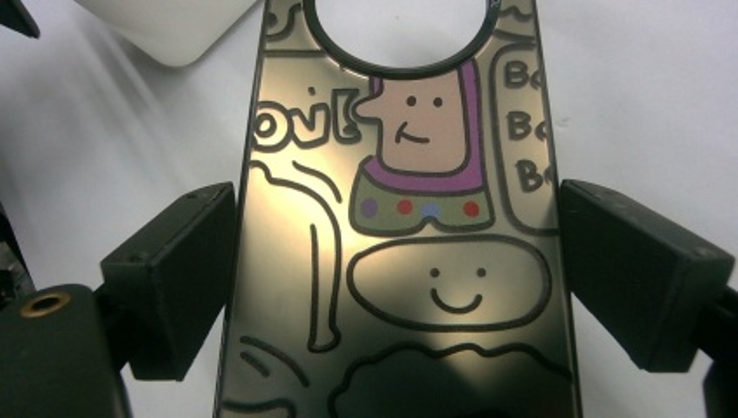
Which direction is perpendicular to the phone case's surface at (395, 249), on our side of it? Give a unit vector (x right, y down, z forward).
(-0.05, -0.26, -0.96)

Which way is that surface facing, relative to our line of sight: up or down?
up

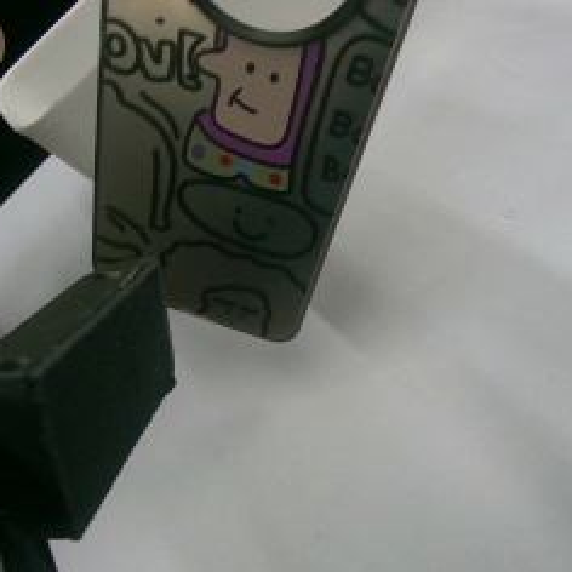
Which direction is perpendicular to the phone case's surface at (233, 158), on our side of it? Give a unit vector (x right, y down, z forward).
(-0.23, 0.54, -0.81)

